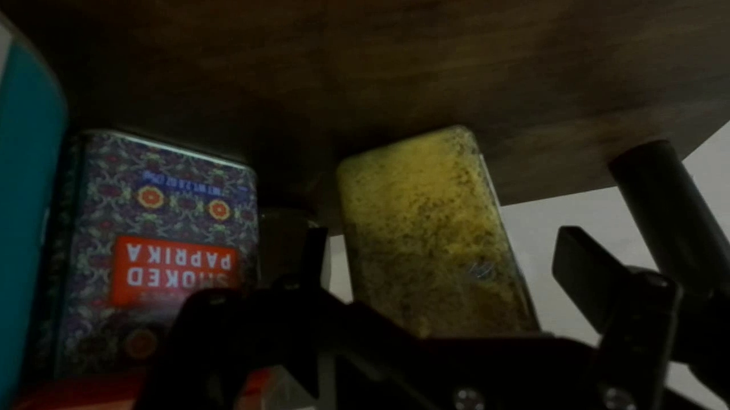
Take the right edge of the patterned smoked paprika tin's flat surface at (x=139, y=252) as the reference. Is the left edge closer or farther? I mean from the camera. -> closer
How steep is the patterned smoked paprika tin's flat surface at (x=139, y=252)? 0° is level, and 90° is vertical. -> 84 deg
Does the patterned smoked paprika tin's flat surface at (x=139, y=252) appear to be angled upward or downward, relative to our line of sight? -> up
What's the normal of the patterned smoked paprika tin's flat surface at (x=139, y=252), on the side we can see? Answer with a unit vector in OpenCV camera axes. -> x=0.69, y=-0.33, z=-0.64
